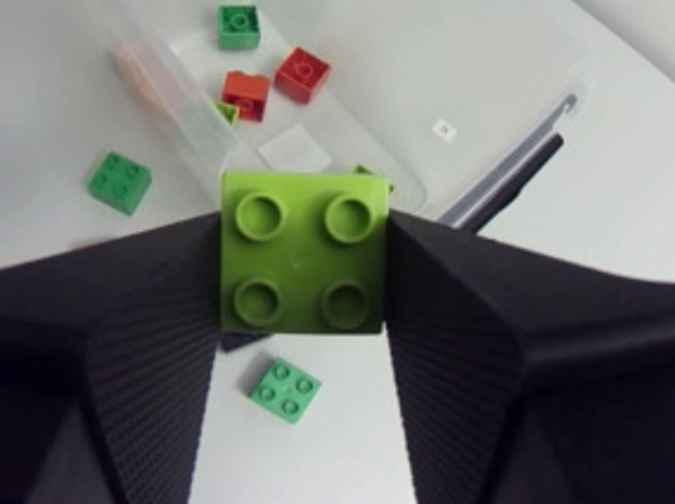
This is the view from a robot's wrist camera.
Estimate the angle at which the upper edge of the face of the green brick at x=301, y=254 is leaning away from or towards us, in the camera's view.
12 degrees towards.
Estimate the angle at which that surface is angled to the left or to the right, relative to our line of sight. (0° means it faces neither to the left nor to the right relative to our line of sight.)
0 degrees.
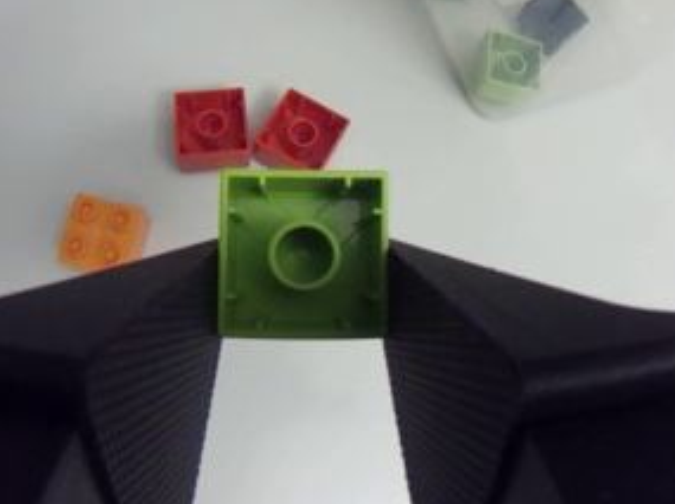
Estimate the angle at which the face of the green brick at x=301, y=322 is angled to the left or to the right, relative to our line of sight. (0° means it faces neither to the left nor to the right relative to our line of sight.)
0 degrees.
